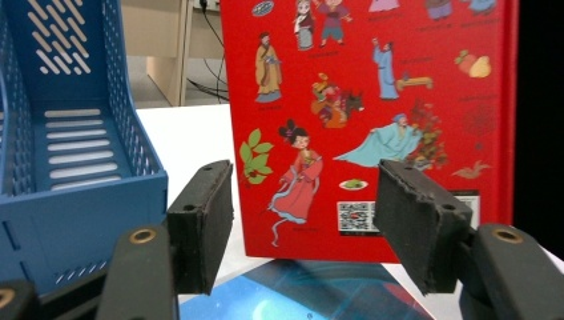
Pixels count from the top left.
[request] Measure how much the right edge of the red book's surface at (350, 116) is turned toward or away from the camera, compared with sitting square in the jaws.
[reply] Toward by 15 degrees.
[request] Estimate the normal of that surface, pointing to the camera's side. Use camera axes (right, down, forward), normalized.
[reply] x=-0.25, y=0.18, z=-0.95
